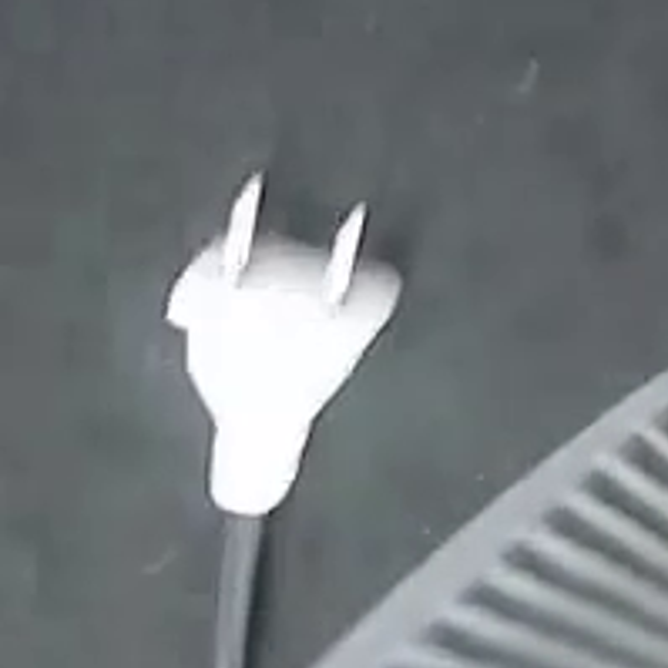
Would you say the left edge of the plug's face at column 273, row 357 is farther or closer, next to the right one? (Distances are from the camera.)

Farther.

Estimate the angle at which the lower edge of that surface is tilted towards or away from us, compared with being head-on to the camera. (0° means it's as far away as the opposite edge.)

Away by 36°.

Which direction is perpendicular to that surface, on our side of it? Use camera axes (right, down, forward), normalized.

x=-0.31, y=0.55, z=-0.78

